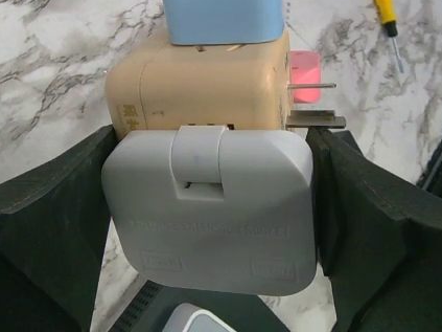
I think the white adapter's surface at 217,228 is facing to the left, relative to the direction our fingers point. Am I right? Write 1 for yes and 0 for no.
1
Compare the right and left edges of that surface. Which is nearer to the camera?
right
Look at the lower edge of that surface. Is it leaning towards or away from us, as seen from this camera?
away
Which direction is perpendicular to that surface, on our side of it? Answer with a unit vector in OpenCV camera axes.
[-0.23, 0.56, -0.79]
